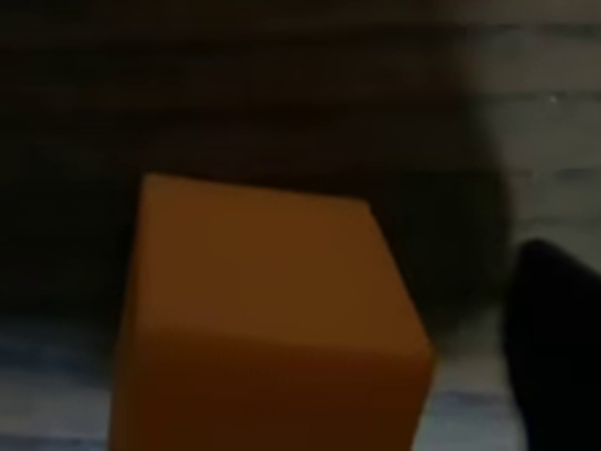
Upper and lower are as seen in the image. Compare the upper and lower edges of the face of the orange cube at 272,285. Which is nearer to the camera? lower
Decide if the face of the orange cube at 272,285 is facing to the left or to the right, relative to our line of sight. right
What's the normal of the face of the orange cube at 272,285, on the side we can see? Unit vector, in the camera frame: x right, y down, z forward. (0.20, -0.86, -0.47)
